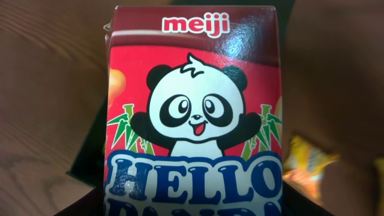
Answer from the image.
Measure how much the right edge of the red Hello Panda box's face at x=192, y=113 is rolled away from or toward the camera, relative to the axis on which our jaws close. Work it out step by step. Normal (right, down, forward): (0.00, -0.12, -0.99)
Line between the fingertips: (1.00, 0.01, 0.00)
Result: 0 degrees
